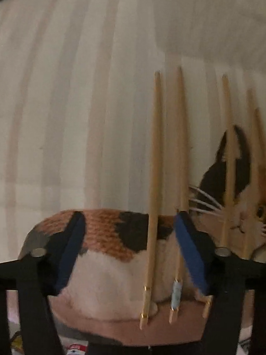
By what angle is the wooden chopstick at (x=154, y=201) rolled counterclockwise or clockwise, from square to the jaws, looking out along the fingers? 2° clockwise
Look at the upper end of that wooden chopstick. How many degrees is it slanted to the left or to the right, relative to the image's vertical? 3° to the right
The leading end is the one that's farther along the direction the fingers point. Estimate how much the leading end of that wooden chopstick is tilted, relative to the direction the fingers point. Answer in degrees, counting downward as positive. -70
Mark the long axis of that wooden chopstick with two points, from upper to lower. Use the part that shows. (x=157, y=71) and (x=143, y=329)
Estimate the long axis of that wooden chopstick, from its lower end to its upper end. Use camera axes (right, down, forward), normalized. (0.04, -1.00, 0.02)
